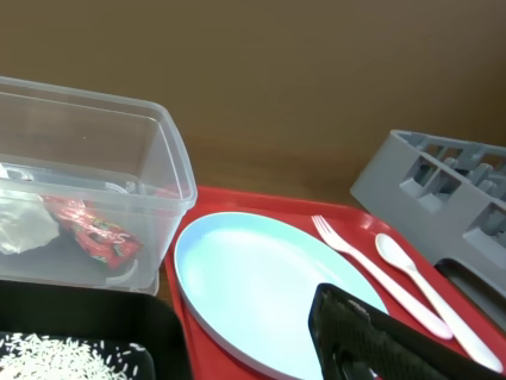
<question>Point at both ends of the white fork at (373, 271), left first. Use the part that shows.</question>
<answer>(311, 218) and (451, 337)</answer>
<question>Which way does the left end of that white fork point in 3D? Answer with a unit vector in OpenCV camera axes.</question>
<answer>(-0.54, -0.53, 0.65)</answer>
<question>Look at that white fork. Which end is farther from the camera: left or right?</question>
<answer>Left.</answer>
